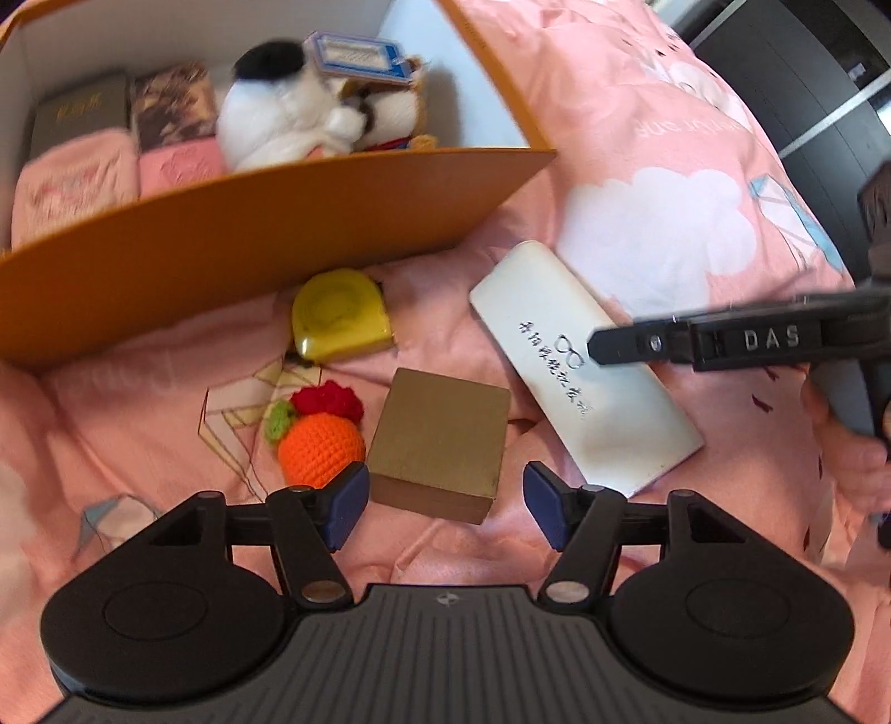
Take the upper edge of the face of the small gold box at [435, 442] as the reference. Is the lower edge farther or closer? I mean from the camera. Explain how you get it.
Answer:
Normal (right, down, forward): (0.12, -0.51, -0.85)
Result: closer
